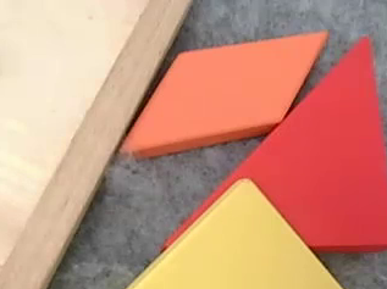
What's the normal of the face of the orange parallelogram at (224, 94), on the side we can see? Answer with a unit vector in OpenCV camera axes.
[0.20, -0.39, -0.90]
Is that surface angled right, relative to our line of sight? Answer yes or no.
yes
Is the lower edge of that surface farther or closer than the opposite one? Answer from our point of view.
closer
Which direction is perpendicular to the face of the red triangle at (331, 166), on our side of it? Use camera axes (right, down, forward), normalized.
[0.20, -0.41, -0.89]
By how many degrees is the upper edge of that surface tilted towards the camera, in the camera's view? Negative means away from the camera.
-24
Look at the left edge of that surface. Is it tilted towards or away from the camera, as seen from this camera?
towards the camera
